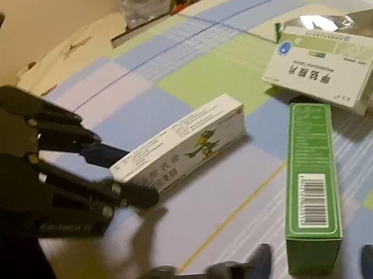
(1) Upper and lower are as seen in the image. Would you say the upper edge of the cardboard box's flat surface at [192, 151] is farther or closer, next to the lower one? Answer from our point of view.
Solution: closer
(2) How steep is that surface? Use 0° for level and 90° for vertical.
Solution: 88°
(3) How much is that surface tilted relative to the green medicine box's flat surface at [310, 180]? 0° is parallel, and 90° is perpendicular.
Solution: 86°
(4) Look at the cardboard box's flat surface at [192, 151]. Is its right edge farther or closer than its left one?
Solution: farther
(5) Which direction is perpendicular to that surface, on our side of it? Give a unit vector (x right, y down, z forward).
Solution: [0.52, 0.51, -0.69]
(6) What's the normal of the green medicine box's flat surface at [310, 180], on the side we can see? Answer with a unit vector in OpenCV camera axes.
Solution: [-0.29, -0.71, -0.64]
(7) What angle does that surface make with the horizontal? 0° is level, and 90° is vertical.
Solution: 2°
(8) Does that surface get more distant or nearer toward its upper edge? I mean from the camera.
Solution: more distant
